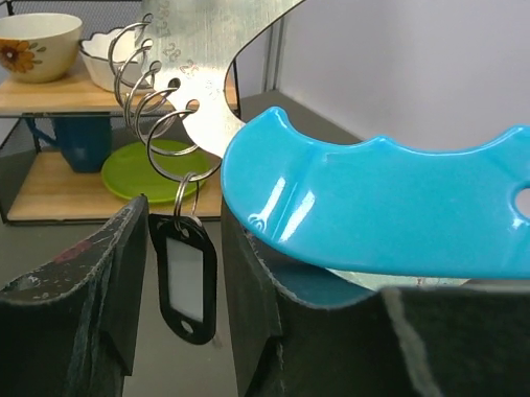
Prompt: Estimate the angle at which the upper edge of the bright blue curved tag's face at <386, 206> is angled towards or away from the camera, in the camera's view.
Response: Away by 5°.

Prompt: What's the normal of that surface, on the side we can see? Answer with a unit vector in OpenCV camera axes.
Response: (-0.32, -0.10, -0.94)

